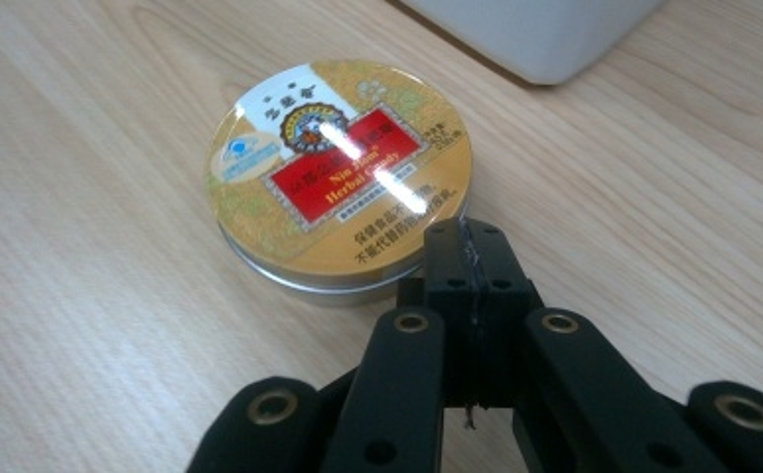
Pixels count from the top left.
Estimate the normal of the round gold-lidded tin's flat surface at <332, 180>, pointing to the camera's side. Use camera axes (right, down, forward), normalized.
[-0.04, -0.40, -0.92]
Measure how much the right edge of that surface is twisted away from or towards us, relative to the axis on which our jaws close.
2 degrees away.
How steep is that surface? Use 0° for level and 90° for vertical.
3 degrees.
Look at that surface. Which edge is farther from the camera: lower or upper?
Upper.
